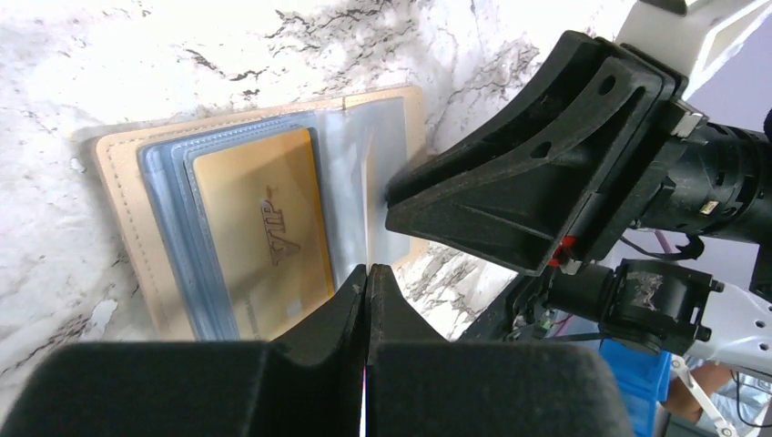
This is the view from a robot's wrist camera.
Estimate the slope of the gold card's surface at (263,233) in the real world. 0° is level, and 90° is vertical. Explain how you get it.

Normal (right, down, forward): [0.77, 0.22, -0.60]
Up: [0.73, 0.21, -0.65]
Result: 3 degrees

